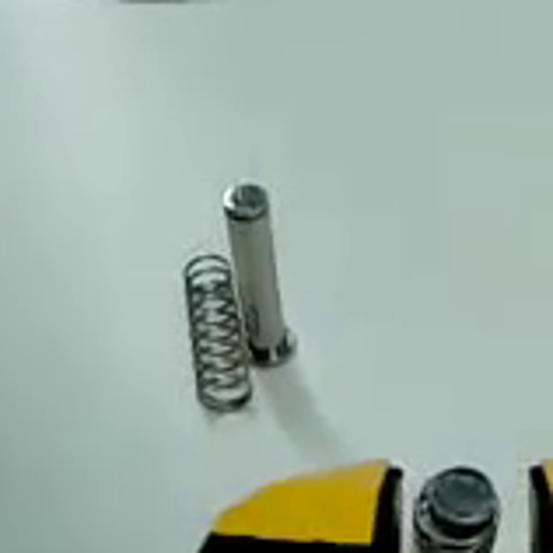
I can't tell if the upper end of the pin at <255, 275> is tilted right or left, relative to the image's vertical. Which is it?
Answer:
left
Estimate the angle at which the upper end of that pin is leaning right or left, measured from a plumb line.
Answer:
0°
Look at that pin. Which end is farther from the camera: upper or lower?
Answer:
the lower end
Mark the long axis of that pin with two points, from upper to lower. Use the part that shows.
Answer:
<242, 183> and <271, 366>
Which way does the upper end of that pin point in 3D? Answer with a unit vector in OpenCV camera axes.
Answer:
[-0.09, -0.70, -0.71]
